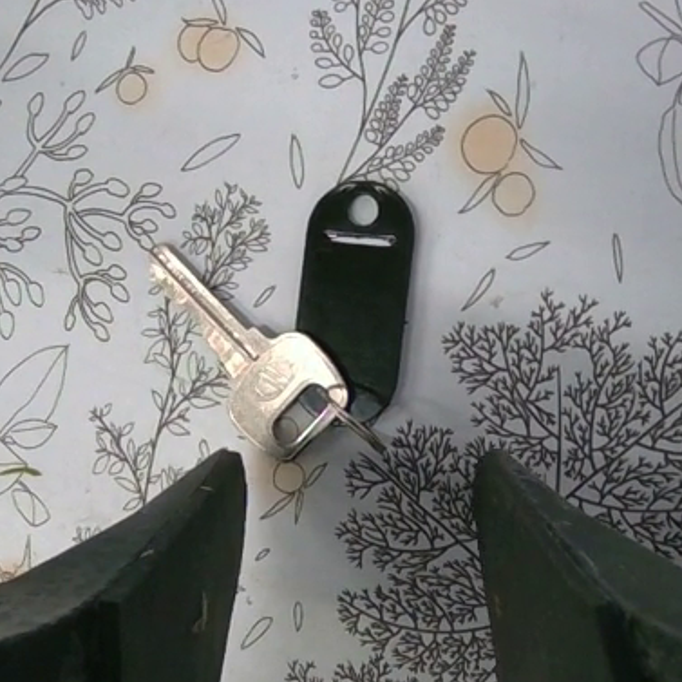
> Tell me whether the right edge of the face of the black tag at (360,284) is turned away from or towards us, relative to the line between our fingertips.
Towards
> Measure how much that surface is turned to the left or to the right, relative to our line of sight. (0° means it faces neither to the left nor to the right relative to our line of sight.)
Left by 9 deg
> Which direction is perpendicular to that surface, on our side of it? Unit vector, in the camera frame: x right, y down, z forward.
x=-0.18, y=-0.06, z=-0.98
